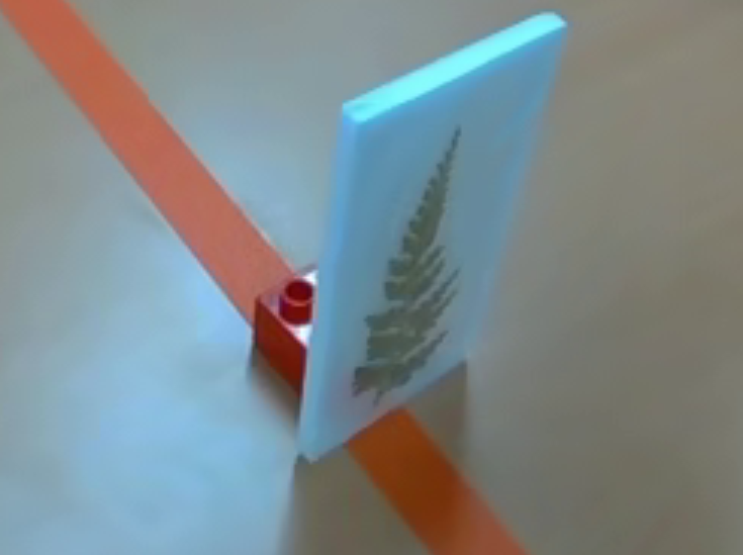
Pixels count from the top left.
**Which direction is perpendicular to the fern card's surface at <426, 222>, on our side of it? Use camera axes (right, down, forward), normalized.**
[0.63, 0.64, -0.43]

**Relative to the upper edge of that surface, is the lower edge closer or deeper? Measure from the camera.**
deeper

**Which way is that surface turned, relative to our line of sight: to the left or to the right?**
right

